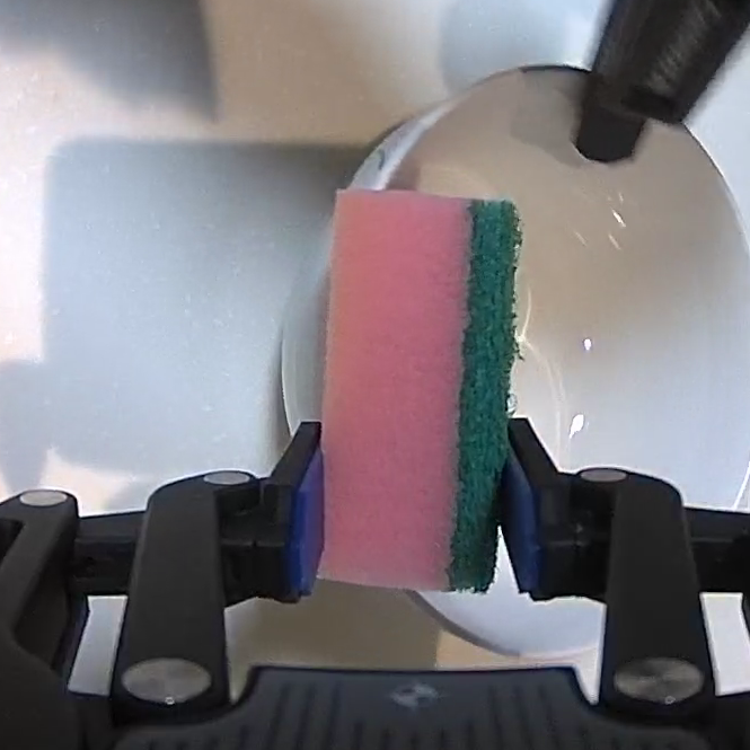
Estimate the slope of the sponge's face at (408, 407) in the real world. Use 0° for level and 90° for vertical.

38°

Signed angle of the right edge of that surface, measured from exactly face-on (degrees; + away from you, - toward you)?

-6

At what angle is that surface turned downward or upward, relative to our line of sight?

6° downward

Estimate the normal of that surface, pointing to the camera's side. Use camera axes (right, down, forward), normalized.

[-0.14, 0.07, -0.99]

